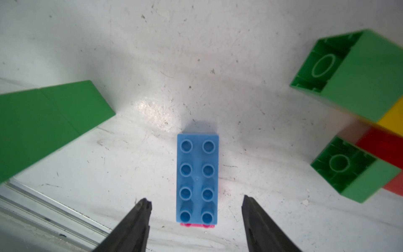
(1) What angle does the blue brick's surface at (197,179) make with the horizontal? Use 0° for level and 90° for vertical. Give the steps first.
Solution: Normal (right, down, forward): (0.02, 0.09, -1.00)
Up: (-0.02, 0.39, -0.92)
Result: 18°.
